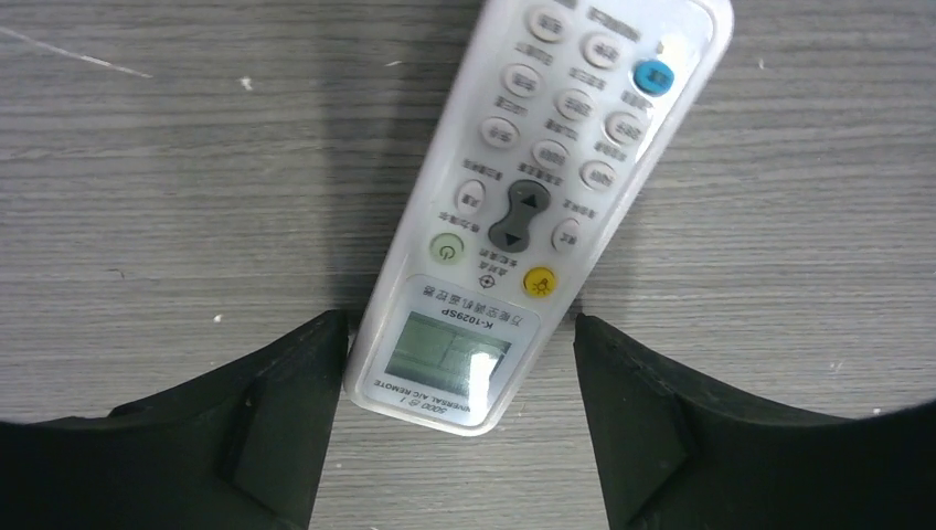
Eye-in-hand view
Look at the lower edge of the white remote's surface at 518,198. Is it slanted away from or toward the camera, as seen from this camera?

away from the camera

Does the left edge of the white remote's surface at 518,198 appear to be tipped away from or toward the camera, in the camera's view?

toward the camera

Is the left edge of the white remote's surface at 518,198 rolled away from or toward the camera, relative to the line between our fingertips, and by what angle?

toward the camera by 4°

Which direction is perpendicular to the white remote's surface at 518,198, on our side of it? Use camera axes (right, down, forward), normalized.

[0.07, 0.47, -0.88]

